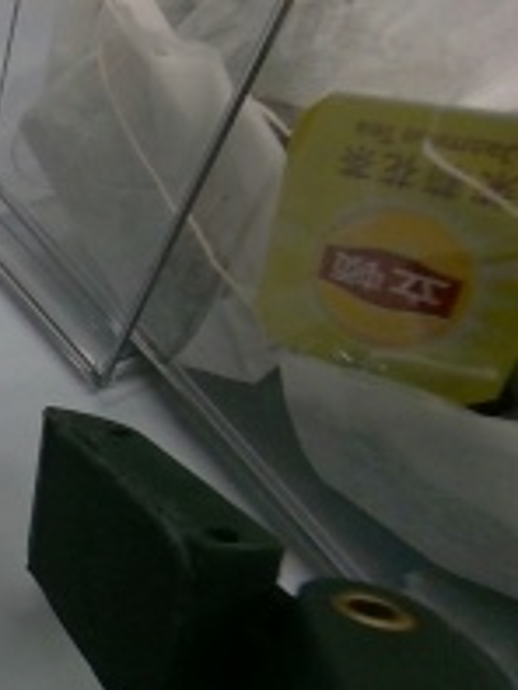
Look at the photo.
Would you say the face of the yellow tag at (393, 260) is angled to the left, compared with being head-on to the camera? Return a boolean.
true
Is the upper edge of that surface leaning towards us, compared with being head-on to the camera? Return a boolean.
true
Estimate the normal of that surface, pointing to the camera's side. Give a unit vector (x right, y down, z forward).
[-0.58, 0.28, -0.76]
